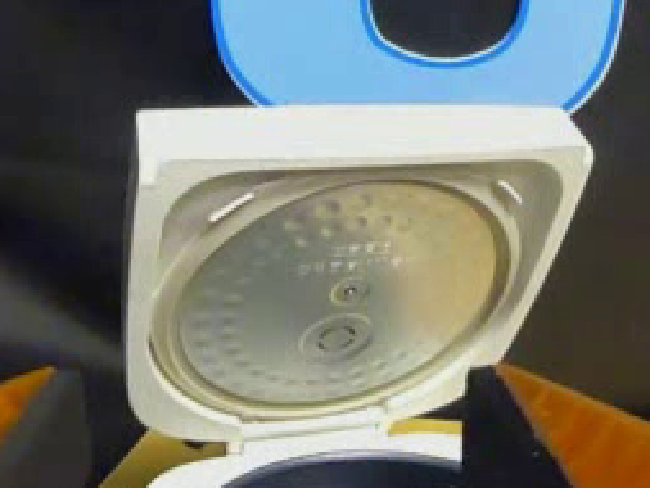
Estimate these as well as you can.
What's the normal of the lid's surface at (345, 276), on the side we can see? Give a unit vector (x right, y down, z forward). x=0.30, y=0.67, z=-0.68
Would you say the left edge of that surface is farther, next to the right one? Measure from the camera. no
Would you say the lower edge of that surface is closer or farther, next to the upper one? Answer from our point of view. farther
